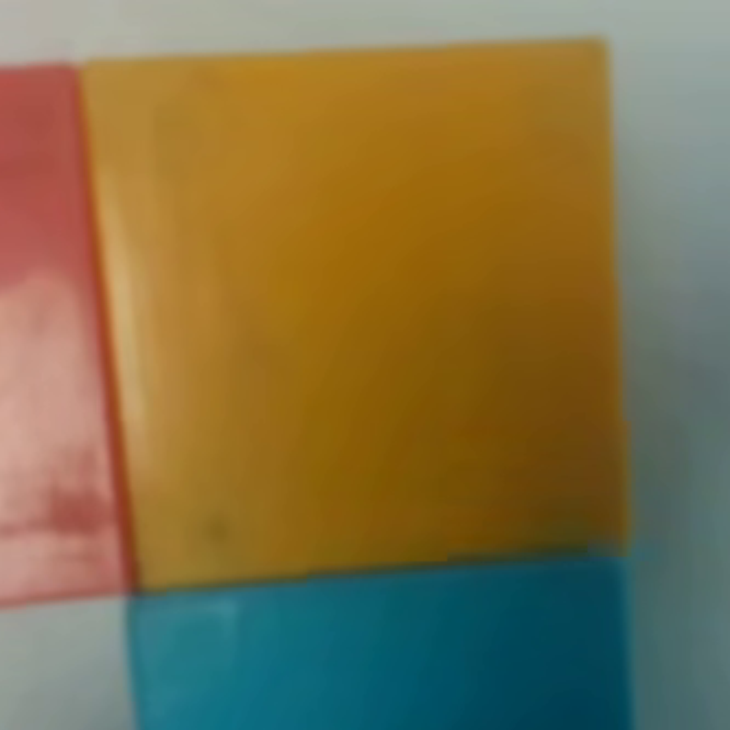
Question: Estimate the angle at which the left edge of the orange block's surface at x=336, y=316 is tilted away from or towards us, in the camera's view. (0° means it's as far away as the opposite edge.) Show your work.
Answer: Normal (right, down, forward): x=0.06, y=-0.03, z=-1.00
Result: 2° towards

